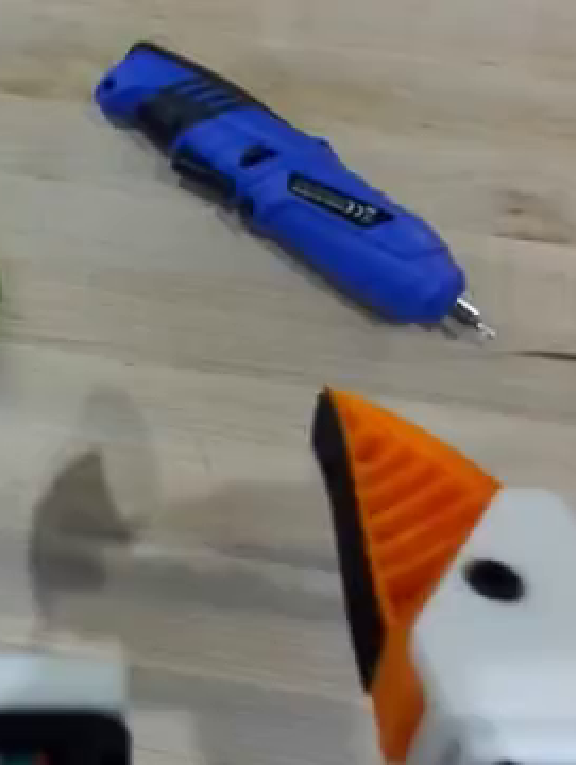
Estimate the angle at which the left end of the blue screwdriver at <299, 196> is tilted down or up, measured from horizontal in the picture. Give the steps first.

Ends: left <113, 61>; right <492, 336>
Result: 36° up

